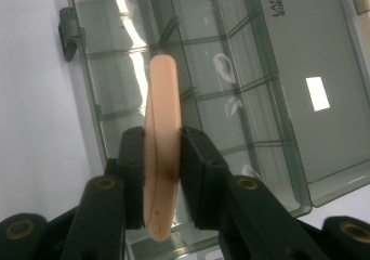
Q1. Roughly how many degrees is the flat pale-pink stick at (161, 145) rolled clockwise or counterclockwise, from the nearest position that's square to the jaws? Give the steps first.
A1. Ends: upper (164, 54); lower (159, 241)
Axis, lower to upper (right, down, forward): [0.04, -0.99, -0.14]
Fingers: [-0.18, -0.31, 0.93]
Result: 0 degrees

